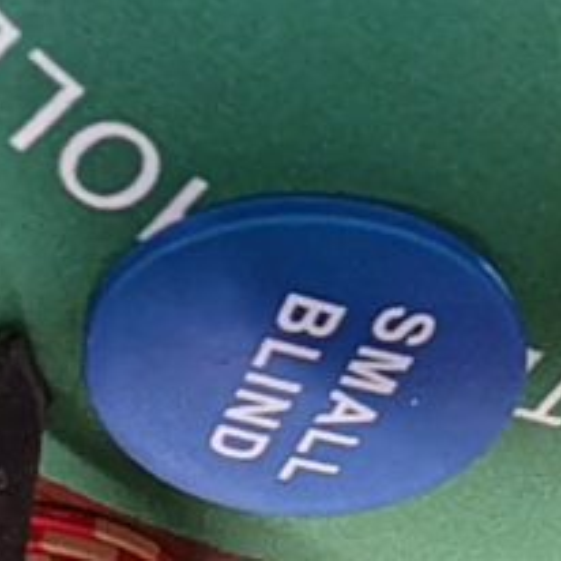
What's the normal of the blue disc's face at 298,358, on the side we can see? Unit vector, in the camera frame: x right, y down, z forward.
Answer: (-0.01, 0.62, -0.78)
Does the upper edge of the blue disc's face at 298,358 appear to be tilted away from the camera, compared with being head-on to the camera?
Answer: No.
